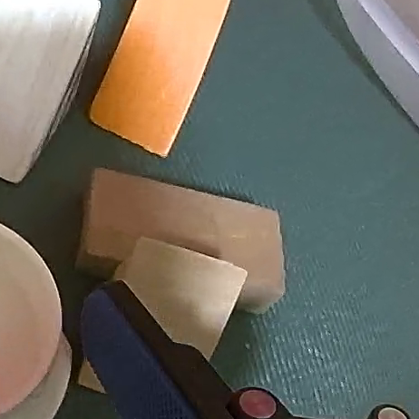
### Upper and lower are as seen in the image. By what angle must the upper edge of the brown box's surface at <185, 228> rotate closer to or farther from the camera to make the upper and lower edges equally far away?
turn it closer to the camera by 32 deg

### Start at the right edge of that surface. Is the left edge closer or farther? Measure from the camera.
closer

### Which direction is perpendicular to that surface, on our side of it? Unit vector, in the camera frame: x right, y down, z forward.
[0.42, -0.51, -0.75]

